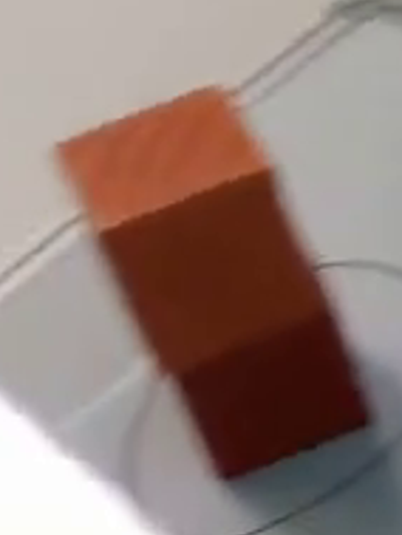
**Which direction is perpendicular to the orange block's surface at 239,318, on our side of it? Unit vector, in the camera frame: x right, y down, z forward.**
(0.25, 0.55, -0.80)

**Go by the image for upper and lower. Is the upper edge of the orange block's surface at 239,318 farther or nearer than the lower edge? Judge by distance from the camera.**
nearer

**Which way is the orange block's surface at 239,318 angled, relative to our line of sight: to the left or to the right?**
right

